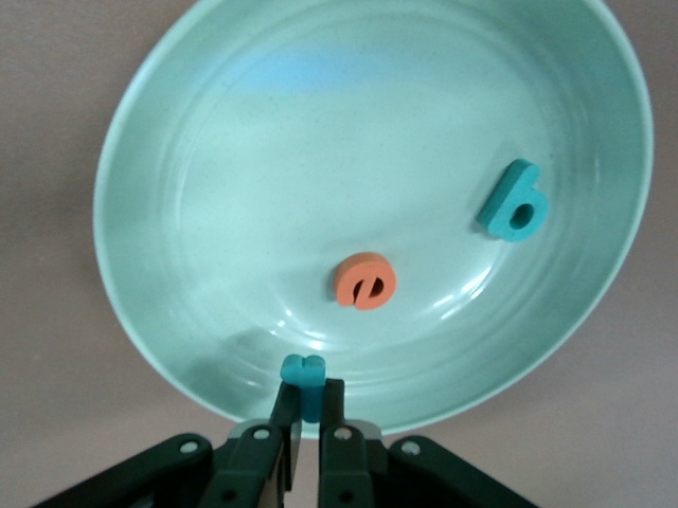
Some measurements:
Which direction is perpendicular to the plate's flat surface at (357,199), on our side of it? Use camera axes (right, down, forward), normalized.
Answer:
[0.17, 0.50, -0.85]
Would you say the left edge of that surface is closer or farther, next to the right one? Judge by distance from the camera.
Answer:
closer
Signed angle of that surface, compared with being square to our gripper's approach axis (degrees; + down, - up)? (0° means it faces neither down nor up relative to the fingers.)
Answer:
24
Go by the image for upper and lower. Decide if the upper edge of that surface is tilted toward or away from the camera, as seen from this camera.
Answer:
toward
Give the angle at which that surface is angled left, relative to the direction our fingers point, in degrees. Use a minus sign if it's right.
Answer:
-10
